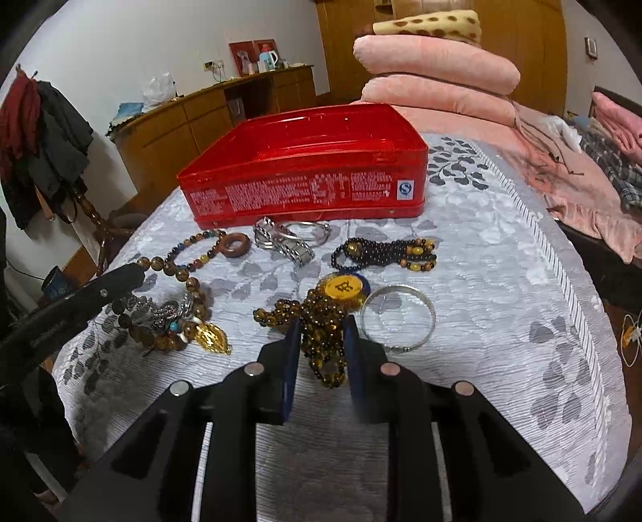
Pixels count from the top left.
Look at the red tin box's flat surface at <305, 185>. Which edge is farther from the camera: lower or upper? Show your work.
Normal (right, down, forward): x=-0.08, y=0.71, z=-0.70
Result: the lower edge
